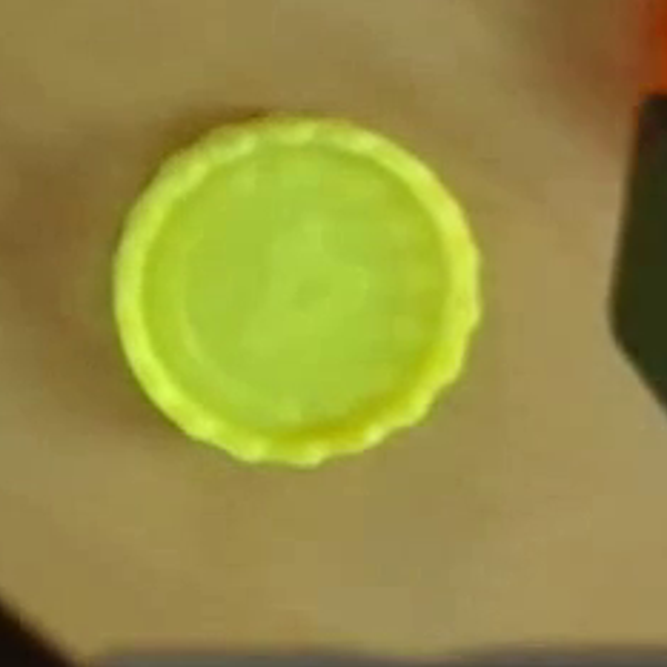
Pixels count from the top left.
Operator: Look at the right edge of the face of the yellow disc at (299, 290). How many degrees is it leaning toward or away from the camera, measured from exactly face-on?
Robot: Away by 11°
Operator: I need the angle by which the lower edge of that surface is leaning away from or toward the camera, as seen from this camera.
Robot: Away by 20°
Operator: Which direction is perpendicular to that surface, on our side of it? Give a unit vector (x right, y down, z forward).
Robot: x=0.19, y=0.36, z=-0.91
